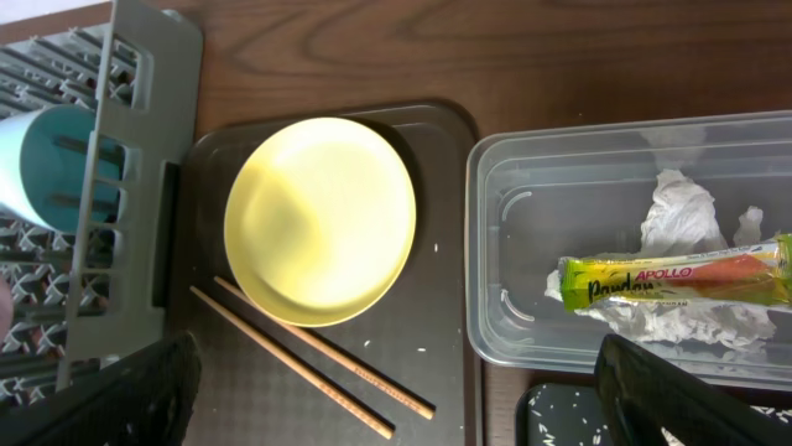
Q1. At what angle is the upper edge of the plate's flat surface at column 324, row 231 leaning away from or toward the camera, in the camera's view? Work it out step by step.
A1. Normal (right, down, forward): x=-0.27, y=-0.14, z=-0.95
Result: 8 degrees away from the camera

